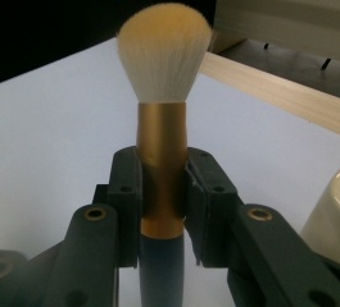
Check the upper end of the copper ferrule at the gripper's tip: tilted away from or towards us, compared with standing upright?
Away.

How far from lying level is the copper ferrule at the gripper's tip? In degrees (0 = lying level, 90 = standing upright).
59 degrees.

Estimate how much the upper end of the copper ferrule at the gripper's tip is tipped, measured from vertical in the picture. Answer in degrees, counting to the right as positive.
-1

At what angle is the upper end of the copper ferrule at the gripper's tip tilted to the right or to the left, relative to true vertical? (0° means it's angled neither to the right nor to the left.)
2 degrees right.

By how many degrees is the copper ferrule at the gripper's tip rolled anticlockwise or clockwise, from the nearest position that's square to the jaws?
3 degrees anticlockwise.

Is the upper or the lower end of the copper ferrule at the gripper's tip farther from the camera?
Lower.

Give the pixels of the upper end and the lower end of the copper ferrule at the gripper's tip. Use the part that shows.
(161, 102) and (164, 239)

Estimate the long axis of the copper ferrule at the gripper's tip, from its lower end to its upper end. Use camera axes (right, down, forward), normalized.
x=-0.02, y=-0.98, z=-0.21

